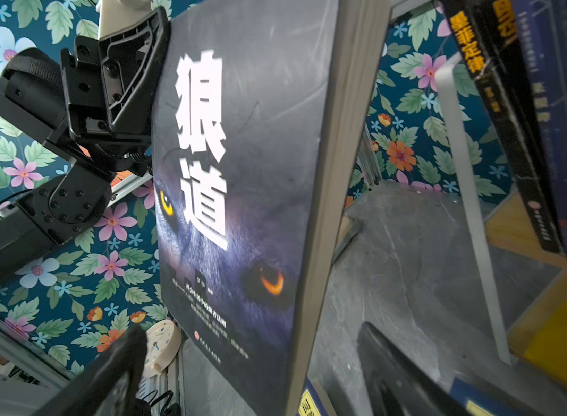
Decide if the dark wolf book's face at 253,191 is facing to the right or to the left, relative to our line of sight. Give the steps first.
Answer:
Normal (right, down, forward): [-0.62, 0.21, -0.76]
Result: Left.
